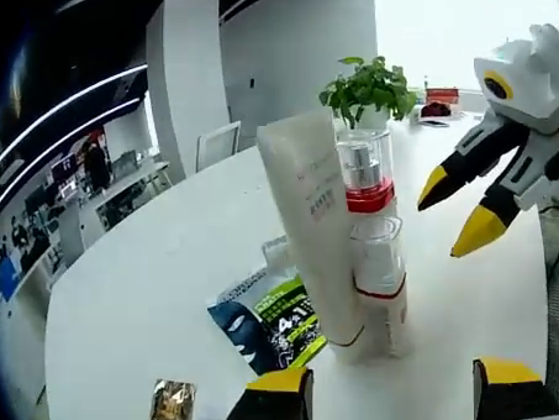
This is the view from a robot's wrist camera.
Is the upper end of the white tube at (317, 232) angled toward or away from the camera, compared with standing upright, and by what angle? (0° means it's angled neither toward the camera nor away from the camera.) away by 3 deg
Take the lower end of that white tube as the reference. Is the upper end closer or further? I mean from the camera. closer
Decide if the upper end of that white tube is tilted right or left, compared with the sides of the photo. left
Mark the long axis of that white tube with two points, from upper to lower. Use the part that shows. (294, 115) and (349, 346)
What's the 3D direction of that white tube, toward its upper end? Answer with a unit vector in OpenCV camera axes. [-0.26, -0.90, -0.35]
